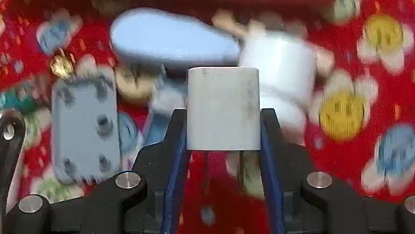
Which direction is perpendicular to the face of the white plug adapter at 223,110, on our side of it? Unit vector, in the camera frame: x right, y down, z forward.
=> [-0.04, -0.07, -1.00]
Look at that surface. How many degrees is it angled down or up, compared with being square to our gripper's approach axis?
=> 33° up
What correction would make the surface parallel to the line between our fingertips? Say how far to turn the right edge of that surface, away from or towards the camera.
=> turn it 1° towards the camera
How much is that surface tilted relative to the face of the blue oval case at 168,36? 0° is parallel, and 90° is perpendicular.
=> 28°
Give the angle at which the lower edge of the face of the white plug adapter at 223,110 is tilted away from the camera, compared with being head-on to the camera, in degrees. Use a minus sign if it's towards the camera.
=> -5
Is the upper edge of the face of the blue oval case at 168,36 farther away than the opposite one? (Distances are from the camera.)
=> yes
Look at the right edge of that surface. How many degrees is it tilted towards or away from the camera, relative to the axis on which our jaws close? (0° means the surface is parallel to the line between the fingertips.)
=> 4° away
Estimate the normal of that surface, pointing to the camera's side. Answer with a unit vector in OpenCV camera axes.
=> [0.03, -0.52, -0.85]
